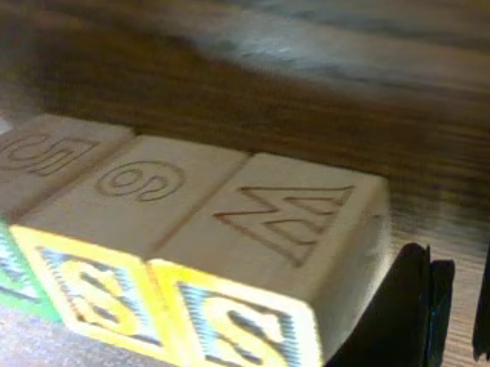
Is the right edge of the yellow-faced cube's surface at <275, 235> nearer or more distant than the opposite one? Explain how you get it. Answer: Normal (right, down, forward): x=-0.22, y=-0.75, z=-0.63
Result: Nearer
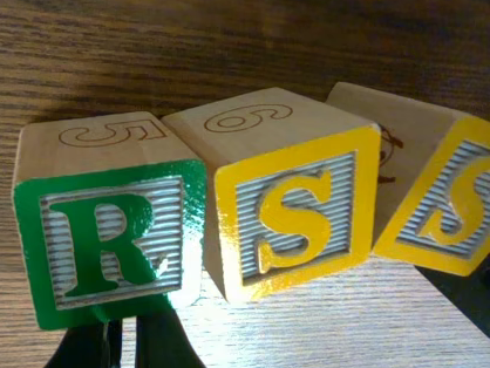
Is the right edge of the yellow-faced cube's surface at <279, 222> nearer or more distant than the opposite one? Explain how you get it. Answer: Normal (right, down, forward): x=0.46, y=0.40, z=-0.79
Result: More distant
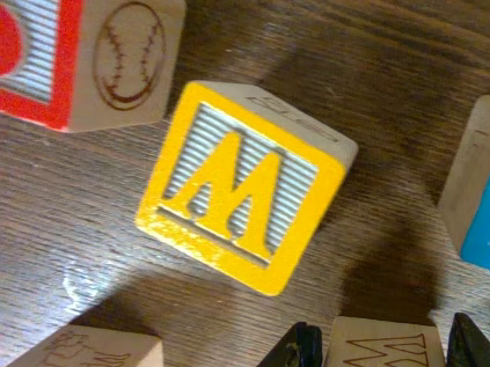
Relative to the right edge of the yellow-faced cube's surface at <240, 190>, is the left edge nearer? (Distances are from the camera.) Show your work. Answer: Normal (right, down, forward): x=-0.37, y=0.17, z=-0.91
Result: Nope
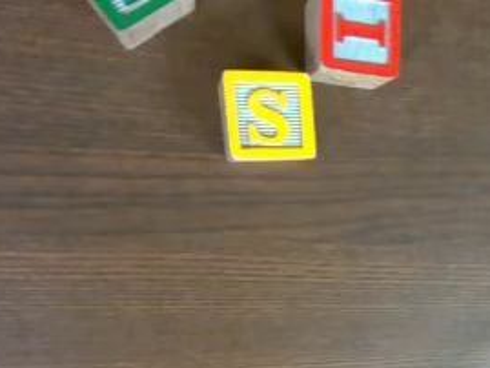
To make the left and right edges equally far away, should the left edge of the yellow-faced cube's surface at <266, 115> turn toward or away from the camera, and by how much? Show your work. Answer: Normal (right, down, forward): x=0.08, y=0.00, z=-1.00
Result: Turn it 7 degrees away from the camera
